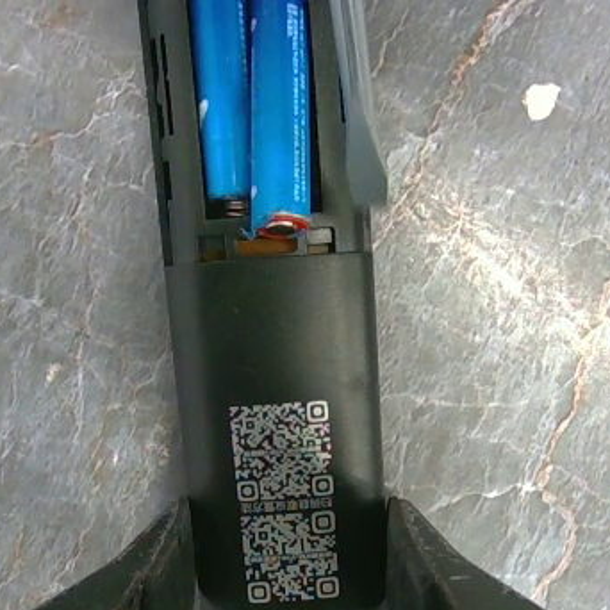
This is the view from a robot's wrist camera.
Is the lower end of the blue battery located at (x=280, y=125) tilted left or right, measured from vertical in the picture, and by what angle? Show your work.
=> Ends: lower (x=284, y=236); upper (x=275, y=0)
Result: Right by 2°
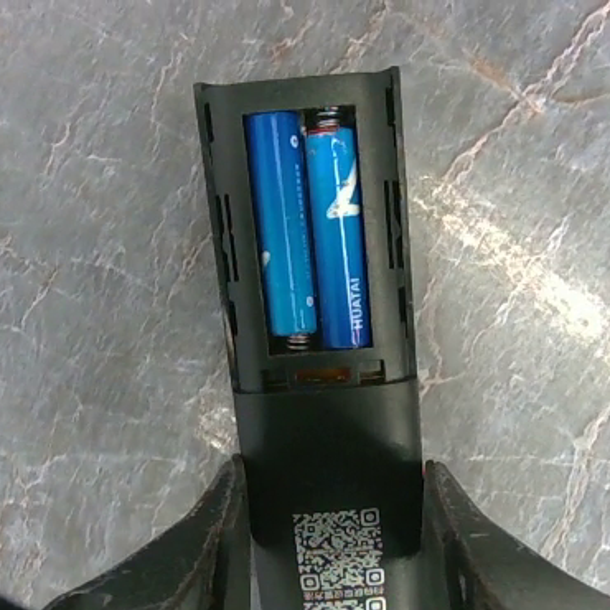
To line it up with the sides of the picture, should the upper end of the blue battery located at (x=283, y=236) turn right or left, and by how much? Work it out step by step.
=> Ends: upper (x=270, y=113); lower (x=294, y=349)
Result: Turn it right by 6°
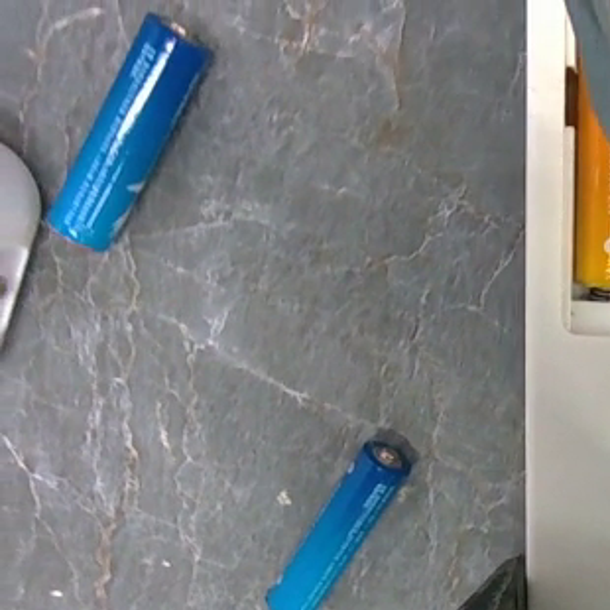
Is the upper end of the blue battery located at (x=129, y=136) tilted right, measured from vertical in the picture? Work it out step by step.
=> Ends: upper (x=183, y=29); lower (x=76, y=242)
Result: Yep
